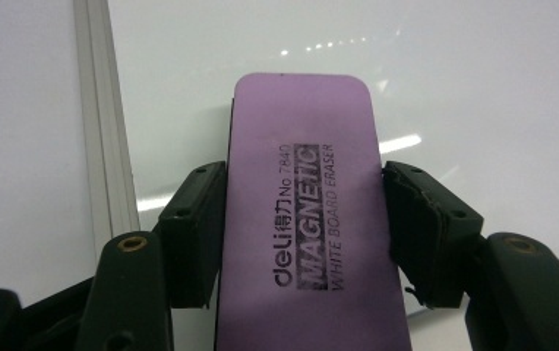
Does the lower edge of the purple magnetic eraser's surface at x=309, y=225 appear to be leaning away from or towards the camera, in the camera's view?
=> Towards.
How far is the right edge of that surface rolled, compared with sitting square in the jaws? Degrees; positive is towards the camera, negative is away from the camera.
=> -2
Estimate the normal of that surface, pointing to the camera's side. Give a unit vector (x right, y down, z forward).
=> (0.05, -0.42, -0.91)
